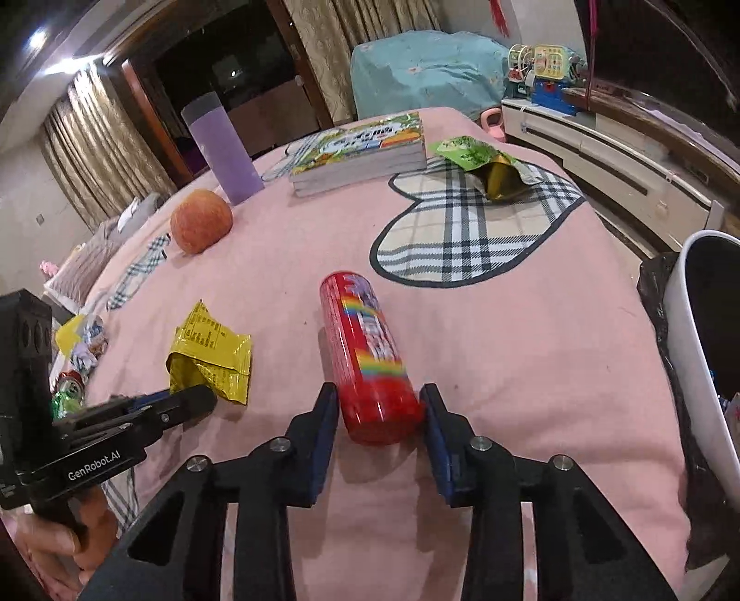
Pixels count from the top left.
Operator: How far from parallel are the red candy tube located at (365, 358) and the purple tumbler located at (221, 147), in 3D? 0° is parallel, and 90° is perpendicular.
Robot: 90°
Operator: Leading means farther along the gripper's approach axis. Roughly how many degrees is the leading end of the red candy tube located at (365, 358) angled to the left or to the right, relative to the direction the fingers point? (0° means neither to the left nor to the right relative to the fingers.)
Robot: to the left by 17°
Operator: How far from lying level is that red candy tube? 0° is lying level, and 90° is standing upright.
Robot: 2°
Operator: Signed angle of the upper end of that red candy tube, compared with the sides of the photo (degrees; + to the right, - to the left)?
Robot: -16
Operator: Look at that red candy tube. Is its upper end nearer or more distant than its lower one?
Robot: more distant
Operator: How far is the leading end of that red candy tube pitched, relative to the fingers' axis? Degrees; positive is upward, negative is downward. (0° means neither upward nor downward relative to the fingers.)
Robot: 33
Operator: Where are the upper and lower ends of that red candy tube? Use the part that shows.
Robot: (340, 270) and (391, 445)
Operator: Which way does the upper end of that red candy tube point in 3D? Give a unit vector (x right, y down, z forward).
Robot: x=-0.24, y=-0.68, z=0.69
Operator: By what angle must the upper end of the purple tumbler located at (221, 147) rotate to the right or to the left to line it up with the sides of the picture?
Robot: turn it to the right by 27°
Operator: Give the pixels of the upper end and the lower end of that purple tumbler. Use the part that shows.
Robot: (197, 98) and (248, 198)
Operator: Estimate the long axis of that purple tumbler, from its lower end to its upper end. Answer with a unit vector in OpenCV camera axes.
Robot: x=-0.26, y=-0.65, z=-0.72
